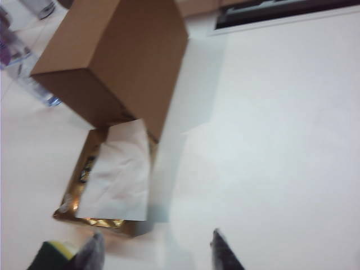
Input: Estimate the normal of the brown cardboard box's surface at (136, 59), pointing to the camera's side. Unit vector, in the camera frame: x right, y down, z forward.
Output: x=0.91, y=0.04, z=-0.42
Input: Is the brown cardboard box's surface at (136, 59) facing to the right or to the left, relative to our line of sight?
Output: right
